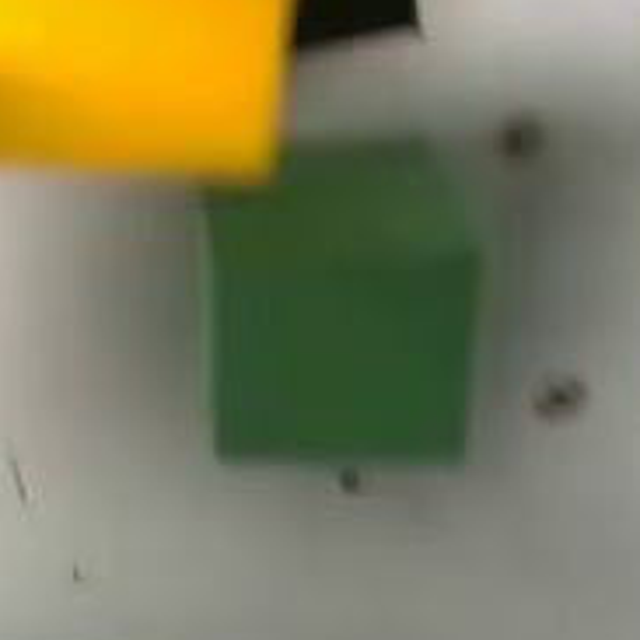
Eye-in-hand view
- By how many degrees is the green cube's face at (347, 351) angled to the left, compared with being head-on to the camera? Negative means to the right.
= -11
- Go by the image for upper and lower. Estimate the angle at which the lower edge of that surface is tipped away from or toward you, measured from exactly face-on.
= Away from me by 31°
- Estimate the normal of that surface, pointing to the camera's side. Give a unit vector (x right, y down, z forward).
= x=0.15, y=0.48, z=-0.86
